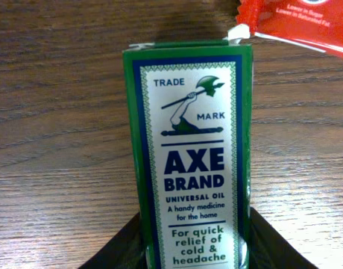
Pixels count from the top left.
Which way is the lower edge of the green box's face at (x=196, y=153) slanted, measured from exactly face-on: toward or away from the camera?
away
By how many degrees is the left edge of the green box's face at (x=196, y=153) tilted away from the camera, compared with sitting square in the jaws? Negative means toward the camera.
-4
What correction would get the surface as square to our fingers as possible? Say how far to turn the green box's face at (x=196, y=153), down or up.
turn it down by 13 degrees
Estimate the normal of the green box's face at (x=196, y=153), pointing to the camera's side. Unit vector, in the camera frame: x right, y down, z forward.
[-0.04, 0.23, -0.97]
